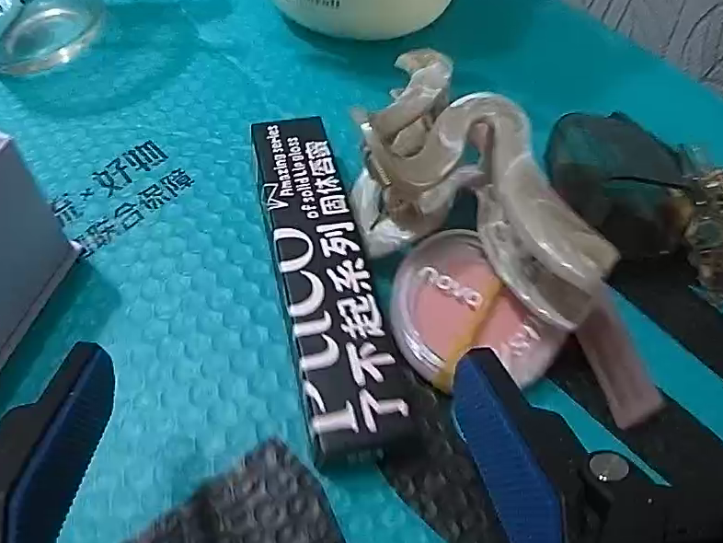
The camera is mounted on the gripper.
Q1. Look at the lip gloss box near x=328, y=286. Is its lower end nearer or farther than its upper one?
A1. Nearer.

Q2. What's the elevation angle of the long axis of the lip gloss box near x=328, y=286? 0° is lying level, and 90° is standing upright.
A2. 0°.

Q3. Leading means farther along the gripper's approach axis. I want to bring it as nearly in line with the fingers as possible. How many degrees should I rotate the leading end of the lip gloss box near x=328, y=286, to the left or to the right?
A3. Turn it 13° right.

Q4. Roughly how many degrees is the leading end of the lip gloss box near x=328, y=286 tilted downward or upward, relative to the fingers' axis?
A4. 36° up.

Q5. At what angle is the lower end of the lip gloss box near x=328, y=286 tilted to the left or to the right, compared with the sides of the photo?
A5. 15° right.

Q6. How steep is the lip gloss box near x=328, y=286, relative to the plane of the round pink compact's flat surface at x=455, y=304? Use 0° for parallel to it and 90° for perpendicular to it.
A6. 2°.

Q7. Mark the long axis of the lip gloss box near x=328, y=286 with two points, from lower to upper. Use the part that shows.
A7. x=373, y=456 and x=280, y=116

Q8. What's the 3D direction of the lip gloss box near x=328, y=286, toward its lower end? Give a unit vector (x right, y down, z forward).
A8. [0.27, 0.83, -0.48]

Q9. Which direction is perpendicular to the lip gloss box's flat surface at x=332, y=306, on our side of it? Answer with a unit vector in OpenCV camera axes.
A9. [0.07, -0.52, -0.85]

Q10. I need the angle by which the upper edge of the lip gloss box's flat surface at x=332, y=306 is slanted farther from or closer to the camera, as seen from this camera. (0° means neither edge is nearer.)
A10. 28° farther.

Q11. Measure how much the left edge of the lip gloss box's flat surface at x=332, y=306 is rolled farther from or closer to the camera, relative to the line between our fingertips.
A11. 4° farther.

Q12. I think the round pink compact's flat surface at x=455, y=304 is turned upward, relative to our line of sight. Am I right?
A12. Yes.

